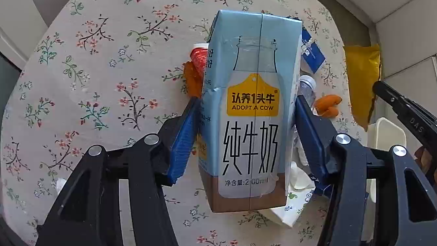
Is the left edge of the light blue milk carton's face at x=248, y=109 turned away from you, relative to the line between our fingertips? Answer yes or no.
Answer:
no
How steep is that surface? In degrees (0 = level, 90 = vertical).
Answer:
24 degrees
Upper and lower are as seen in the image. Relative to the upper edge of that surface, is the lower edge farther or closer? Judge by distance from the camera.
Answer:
farther
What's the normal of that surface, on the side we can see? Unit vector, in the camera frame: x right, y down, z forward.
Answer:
x=0.05, y=0.23, z=-0.97
